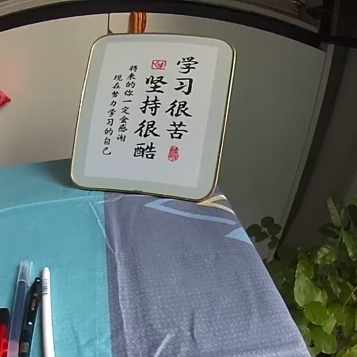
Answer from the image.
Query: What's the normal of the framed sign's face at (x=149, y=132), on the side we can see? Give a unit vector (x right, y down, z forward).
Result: x=-0.09, y=-0.05, z=-0.99
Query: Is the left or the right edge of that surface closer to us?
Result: right
